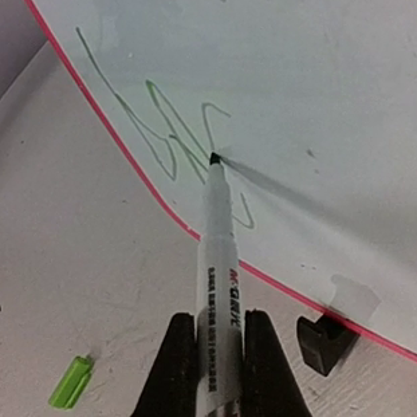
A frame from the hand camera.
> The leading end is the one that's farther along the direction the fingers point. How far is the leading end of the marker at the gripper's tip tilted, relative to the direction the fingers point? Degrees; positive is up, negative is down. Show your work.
Ends: upper (216, 153); lower (222, 416)
Axis, lower to upper (right, down, forward): [0.00, -0.69, 0.73]
Fingers: [0.02, -0.65, 0.76]
Result: 3
